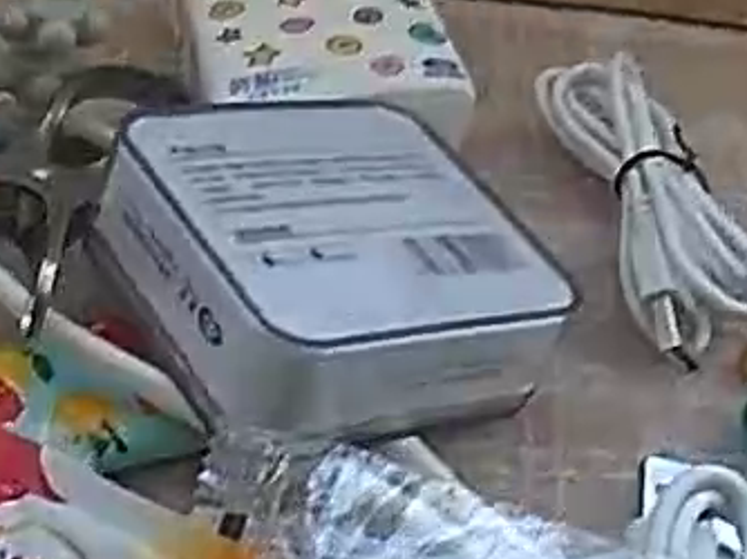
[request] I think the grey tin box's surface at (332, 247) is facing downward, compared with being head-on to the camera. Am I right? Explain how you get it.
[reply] Normal (right, down, forward): x=0.34, y=-0.76, z=-0.55
Result: no
